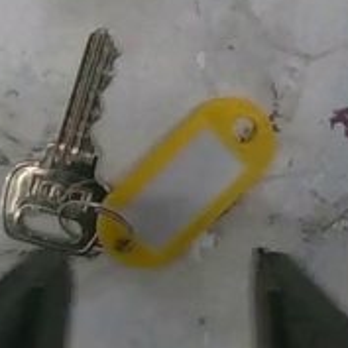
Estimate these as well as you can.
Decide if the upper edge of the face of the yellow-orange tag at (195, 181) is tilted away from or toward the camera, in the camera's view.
toward
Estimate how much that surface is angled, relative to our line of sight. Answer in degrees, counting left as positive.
-6
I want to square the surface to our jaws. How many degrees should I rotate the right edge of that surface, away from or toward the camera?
turn it toward the camera by 6°
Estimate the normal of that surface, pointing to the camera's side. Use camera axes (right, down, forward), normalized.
x=0.08, y=0.33, z=-0.94
